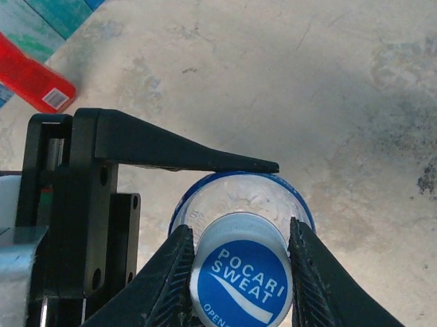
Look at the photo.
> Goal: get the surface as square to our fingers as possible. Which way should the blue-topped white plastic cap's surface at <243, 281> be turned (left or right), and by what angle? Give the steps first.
Normal (right, down, forward): x=-0.04, y=-0.05, z=-1.00
Fingers: x=0.07, y=-0.54, z=0.84
Result: turn it left by 3°
